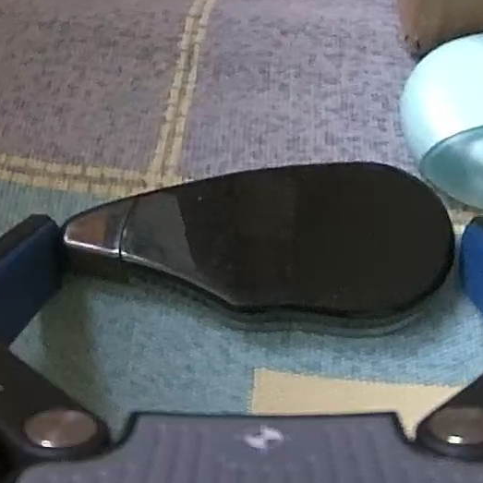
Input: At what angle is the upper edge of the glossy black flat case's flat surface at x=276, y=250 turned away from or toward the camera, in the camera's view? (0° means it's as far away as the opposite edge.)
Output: Away from the camera by 14 deg
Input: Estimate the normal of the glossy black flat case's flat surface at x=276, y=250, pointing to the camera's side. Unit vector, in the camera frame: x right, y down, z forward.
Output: [-0.04, -0.26, -0.96]
